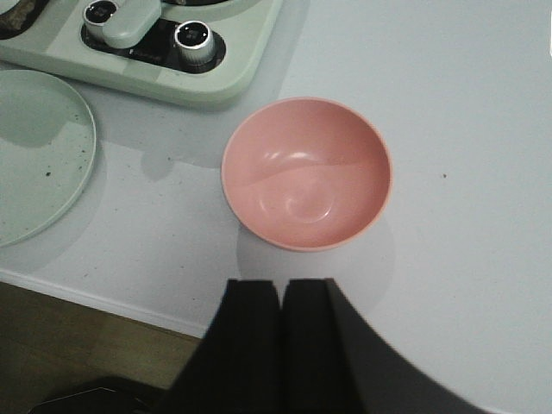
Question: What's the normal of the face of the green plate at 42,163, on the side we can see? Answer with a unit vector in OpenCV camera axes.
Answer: x=-0.01, y=-0.36, z=-0.93

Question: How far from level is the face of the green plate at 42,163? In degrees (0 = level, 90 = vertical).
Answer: 1°

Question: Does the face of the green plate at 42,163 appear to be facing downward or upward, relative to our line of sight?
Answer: up

